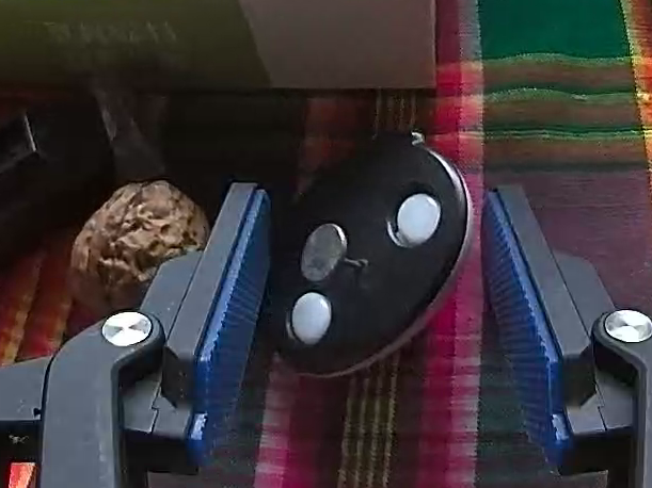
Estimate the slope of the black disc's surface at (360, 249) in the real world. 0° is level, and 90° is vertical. 20 degrees
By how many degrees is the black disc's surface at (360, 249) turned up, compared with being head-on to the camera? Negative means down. 21
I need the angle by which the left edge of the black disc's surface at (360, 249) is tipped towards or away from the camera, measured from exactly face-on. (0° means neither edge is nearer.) Away from the camera by 28 degrees
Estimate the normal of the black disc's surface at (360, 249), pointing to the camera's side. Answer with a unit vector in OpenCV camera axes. x=-0.49, y=-0.33, z=-0.81
